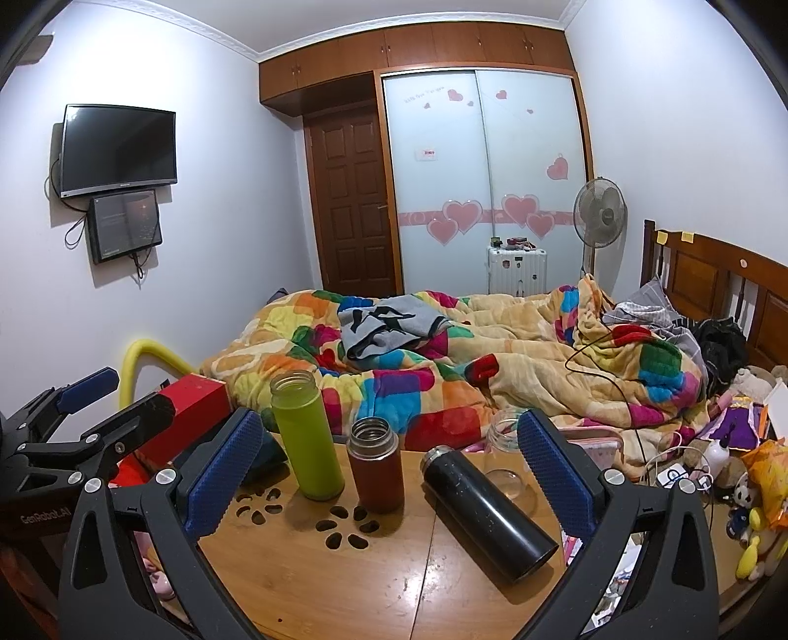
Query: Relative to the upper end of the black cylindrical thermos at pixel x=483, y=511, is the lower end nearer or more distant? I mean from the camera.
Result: nearer
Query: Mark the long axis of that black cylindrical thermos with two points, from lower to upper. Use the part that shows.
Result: x=539, y=567 and x=428, y=451
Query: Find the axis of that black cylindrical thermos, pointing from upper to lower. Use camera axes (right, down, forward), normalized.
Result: [0.43, 0.26, -0.86]
